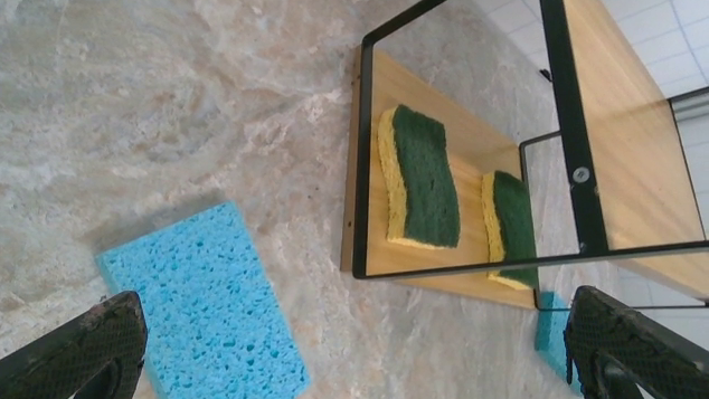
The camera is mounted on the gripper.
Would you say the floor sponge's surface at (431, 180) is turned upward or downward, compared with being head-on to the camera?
Up
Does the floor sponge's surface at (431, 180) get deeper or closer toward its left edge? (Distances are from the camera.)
Closer
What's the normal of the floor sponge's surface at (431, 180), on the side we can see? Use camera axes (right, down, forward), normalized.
[0.66, -0.18, -0.73]
